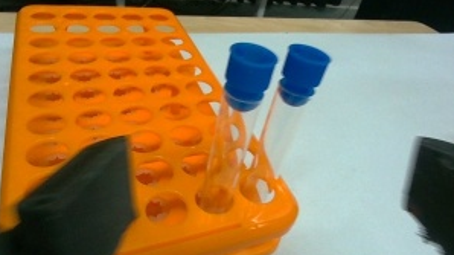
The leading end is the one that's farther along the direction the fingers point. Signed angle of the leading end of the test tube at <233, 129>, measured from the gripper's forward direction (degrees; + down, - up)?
68
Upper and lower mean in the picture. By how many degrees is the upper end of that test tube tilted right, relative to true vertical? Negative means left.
2
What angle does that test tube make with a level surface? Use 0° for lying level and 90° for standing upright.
87 degrees
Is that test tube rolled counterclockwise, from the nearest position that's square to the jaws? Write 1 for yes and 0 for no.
0
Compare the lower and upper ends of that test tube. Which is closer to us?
Upper
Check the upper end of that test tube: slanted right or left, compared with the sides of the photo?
Right
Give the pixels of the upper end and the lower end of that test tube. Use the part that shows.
<256, 45> and <211, 213>
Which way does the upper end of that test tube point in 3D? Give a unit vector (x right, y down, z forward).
(0.20, -0.78, -0.59)
